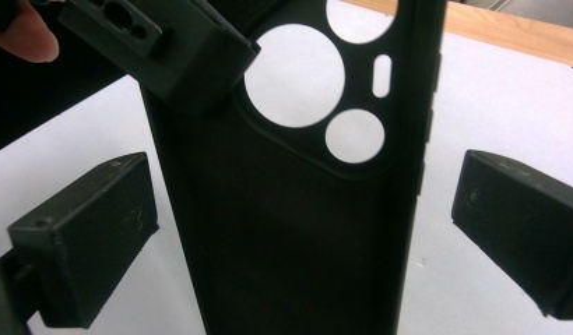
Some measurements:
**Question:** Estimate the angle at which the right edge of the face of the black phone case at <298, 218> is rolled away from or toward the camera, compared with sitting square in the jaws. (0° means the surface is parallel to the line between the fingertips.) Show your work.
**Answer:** Normal (right, down, forward): (-0.13, 0.41, -0.90)
Line between the fingertips: (1.00, 0.01, 0.02)
Result: Toward the camera by 9°

